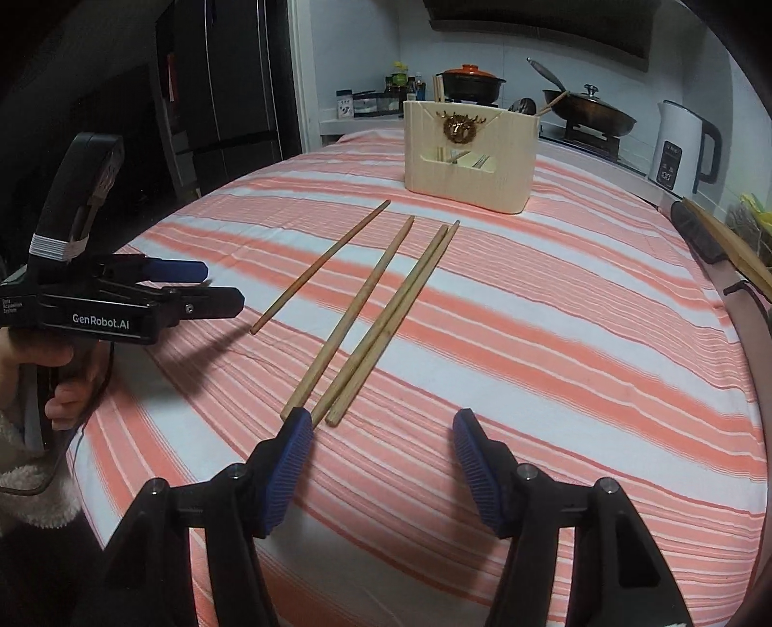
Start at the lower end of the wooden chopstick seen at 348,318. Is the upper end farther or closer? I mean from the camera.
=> farther
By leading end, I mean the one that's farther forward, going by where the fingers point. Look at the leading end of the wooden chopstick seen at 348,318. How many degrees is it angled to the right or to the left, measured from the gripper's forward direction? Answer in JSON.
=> {"direction": "right", "degrees": 23}
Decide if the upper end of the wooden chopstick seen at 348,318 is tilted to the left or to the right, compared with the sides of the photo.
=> right
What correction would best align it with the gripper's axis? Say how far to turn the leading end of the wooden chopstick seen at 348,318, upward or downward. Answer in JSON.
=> {"turn": "down", "degrees": 32}
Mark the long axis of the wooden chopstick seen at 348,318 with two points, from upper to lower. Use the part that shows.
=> 414,216 and 286,421
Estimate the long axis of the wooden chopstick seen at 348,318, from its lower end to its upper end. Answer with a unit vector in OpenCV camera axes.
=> (0.33, -0.64, 0.70)
